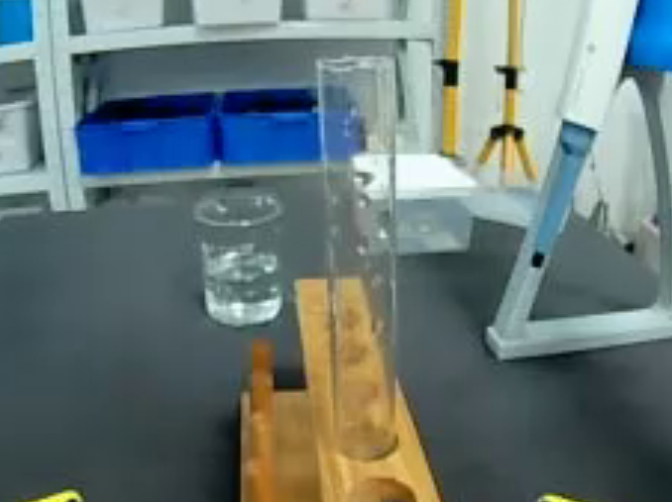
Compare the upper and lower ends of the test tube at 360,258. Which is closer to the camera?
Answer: the upper end
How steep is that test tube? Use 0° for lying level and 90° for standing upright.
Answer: 85°
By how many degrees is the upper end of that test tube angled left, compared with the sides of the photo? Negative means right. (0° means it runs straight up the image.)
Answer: 3
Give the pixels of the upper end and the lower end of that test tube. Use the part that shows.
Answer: 349,57 and 368,459
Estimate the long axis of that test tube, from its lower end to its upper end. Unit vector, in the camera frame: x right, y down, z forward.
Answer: x=-0.06, y=-0.95, z=-0.31
